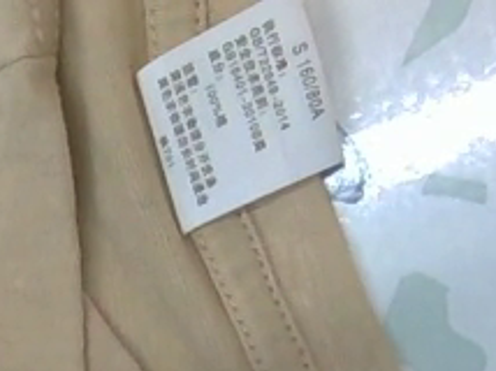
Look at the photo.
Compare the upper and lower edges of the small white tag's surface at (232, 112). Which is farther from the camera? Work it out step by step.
Normal (right, down, forward): (-0.08, -0.11, -0.99)
Result: upper
